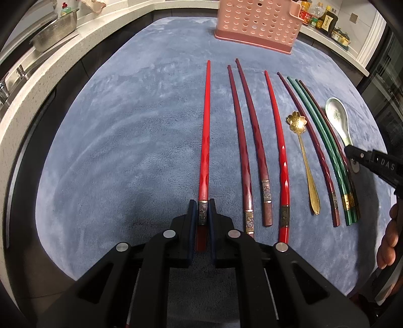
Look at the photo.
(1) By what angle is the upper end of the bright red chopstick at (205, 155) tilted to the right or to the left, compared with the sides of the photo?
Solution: to the right by 2 deg
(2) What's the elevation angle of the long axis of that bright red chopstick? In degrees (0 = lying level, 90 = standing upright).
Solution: 0 deg
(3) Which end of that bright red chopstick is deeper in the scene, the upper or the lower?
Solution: the upper end
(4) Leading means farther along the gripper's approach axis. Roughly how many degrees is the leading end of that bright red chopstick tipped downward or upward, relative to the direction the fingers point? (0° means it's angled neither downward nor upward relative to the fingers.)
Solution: upward by 51 deg
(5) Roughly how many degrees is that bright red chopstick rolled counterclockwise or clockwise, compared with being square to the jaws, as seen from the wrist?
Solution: clockwise by 3 deg
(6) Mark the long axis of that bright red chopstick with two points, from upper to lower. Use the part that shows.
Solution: (208, 60) and (201, 251)
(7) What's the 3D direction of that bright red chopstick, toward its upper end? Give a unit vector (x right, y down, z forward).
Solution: (0.05, -0.92, 0.40)
